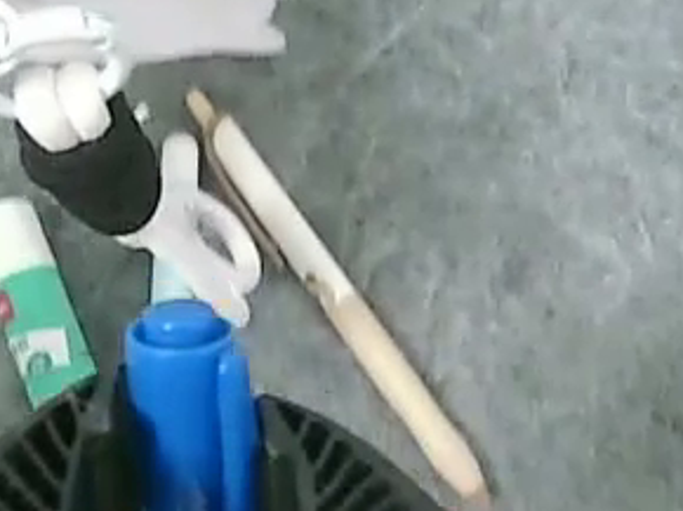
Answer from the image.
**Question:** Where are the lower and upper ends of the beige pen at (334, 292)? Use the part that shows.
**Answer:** (484, 501) and (190, 91)

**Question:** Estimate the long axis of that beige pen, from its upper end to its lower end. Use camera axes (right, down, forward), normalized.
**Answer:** x=0.58, y=0.80, z=-0.15

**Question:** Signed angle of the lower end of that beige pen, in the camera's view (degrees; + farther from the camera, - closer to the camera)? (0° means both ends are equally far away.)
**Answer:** -7

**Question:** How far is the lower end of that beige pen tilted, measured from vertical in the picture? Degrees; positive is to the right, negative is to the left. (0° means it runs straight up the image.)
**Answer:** 36

